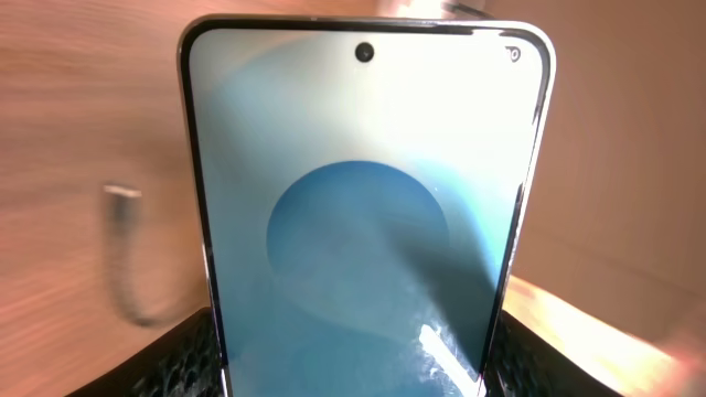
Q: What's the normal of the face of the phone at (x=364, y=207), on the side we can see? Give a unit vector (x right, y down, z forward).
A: x=-0.02, y=0.33, z=-0.94
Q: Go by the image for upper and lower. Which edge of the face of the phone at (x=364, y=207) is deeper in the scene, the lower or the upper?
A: the lower edge
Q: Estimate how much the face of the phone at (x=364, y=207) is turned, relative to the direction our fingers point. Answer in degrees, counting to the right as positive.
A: -1
